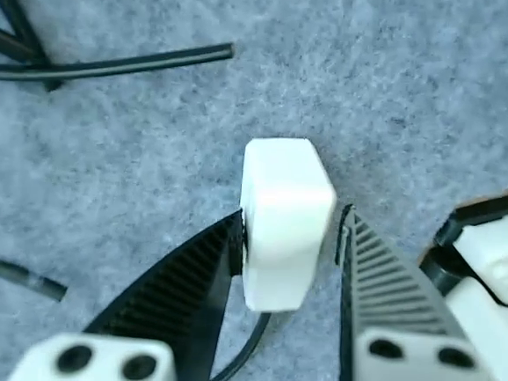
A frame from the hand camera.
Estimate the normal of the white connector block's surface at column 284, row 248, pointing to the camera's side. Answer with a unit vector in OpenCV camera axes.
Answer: x=0.05, y=0.64, z=-0.76
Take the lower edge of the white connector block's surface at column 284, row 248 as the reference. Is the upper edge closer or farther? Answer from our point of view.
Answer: Closer.
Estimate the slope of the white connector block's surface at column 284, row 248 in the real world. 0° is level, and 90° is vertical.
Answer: 9 degrees.
